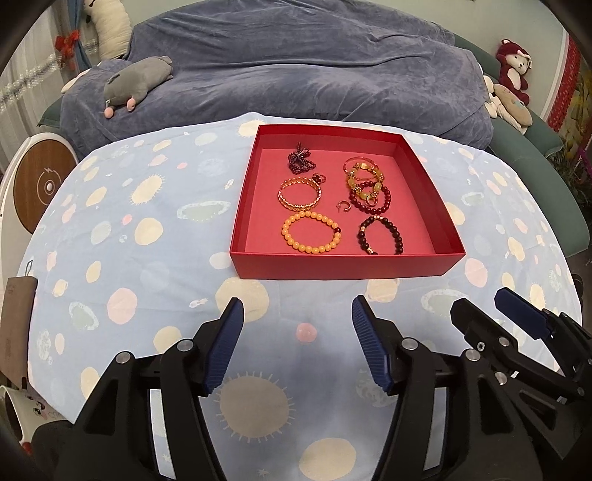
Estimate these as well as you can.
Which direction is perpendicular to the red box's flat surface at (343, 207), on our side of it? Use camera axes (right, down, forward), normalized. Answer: [0.03, -0.57, -0.82]
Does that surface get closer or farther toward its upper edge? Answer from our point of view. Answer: Farther.
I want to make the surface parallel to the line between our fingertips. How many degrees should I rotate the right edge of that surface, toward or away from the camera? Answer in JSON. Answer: {"turn": "toward", "degrees": 1}
